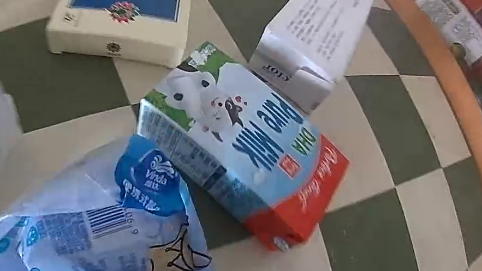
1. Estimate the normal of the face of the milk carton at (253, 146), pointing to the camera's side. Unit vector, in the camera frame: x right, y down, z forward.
x=0.33, y=-0.42, z=-0.84
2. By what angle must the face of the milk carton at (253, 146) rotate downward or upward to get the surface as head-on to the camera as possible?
turn it 25° downward
